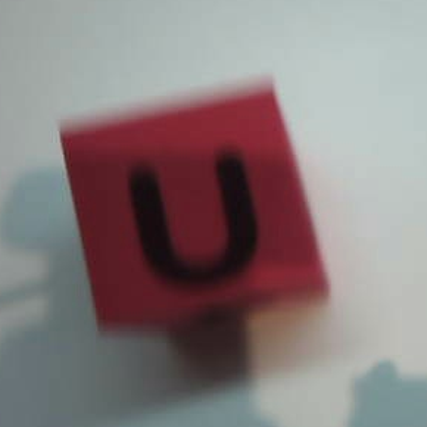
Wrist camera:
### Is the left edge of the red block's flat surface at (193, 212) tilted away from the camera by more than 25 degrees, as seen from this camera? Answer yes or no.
No

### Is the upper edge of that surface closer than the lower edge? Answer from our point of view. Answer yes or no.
No

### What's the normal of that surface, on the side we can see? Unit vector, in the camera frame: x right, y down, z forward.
[-0.22, -0.20, -0.95]

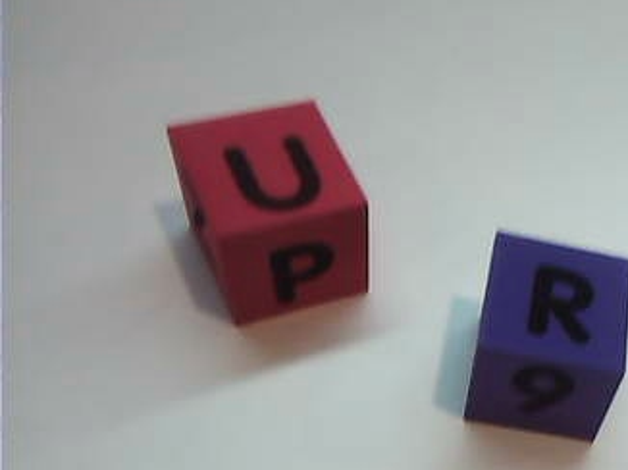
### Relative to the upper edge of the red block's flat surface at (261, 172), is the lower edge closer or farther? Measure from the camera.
Closer

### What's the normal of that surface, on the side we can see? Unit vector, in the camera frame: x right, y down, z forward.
[-0.03, -0.64, -0.77]

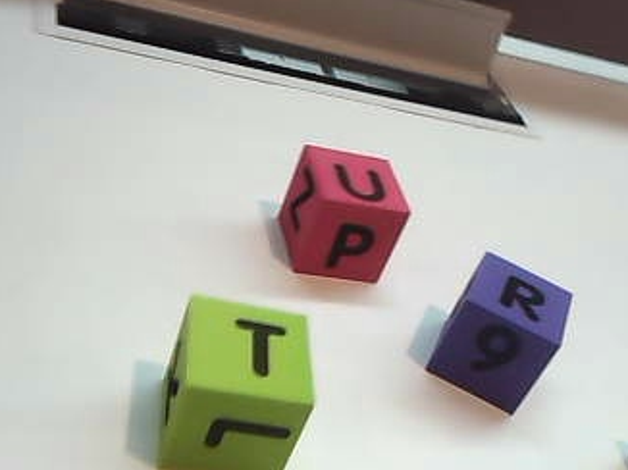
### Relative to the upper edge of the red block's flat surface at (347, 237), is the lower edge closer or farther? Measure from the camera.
Farther

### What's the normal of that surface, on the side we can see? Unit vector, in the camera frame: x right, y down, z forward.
[0.18, 0.60, -0.78]

